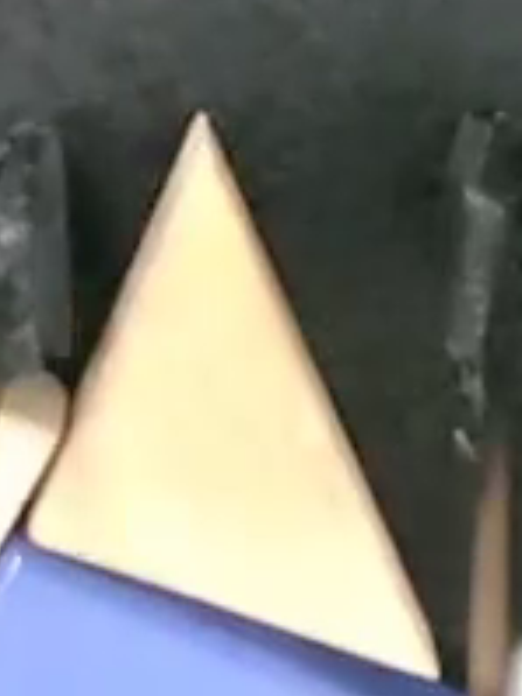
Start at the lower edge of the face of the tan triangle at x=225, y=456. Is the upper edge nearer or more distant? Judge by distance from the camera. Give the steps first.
Normal (right, down, forward): (0.09, 0.45, -0.89)
Result: nearer
